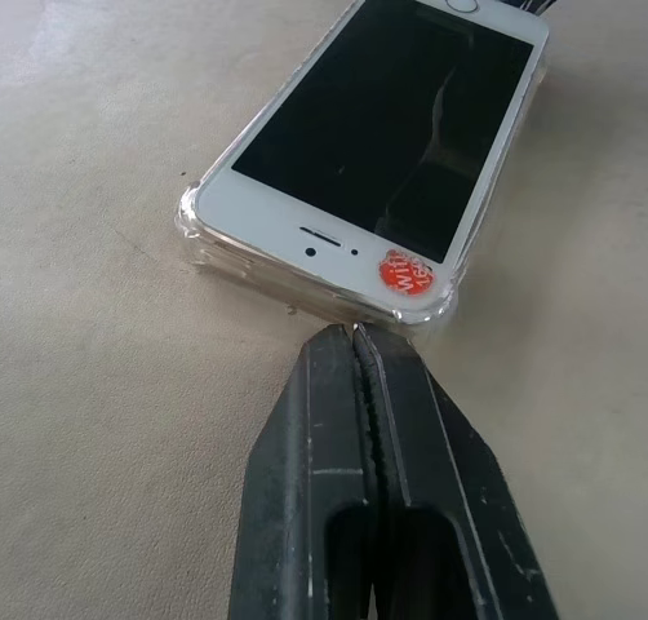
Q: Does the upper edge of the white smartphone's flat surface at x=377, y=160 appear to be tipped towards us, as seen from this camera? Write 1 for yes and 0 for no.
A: 0
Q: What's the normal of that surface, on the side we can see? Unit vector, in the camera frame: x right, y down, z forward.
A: x=0.10, y=-0.46, z=-0.88
